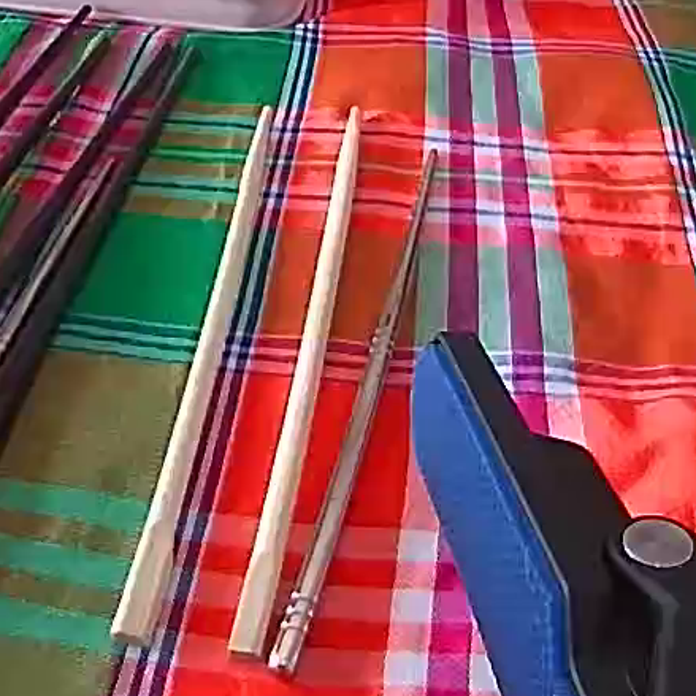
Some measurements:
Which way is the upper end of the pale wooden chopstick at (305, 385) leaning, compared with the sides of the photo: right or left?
Right
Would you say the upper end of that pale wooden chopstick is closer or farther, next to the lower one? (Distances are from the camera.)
Farther
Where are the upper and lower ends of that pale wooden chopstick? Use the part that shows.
(357, 110) and (243, 655)
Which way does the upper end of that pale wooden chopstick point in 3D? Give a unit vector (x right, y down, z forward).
x=0.12, y=-0.73, z=0.68
